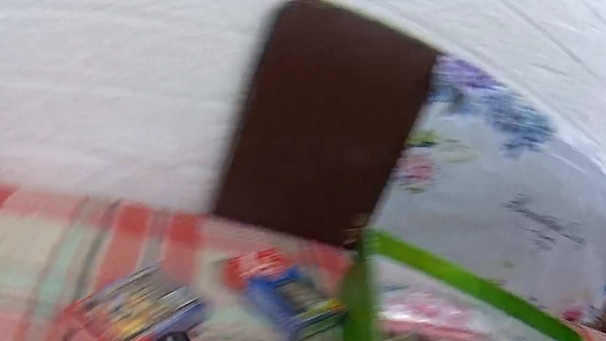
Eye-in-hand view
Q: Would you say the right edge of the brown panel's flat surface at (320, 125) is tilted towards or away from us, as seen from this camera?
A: away from us
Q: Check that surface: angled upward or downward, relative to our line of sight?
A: downward
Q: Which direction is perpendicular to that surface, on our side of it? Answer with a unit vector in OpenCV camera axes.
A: (0.12, 0.32, -0.94)
